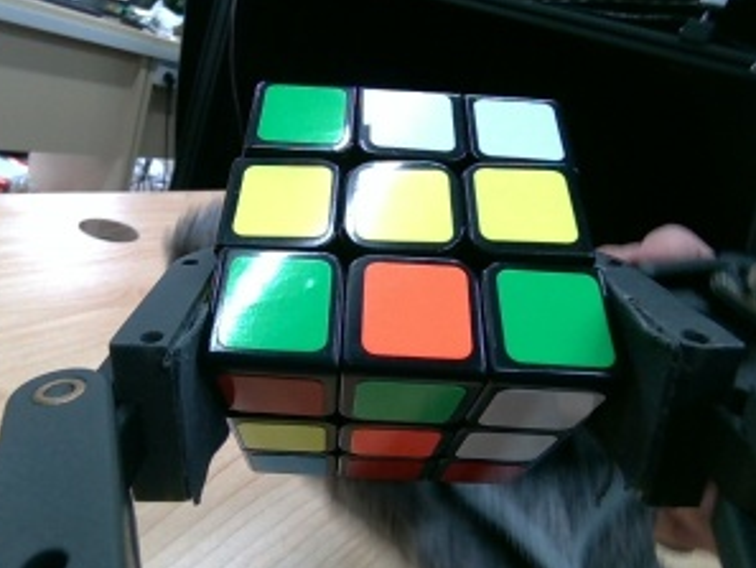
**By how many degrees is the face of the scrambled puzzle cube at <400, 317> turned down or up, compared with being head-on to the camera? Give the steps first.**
Normal (right, down, forward): [0.05, -0.50, -0.86]
Result: Up by 27 degrees.

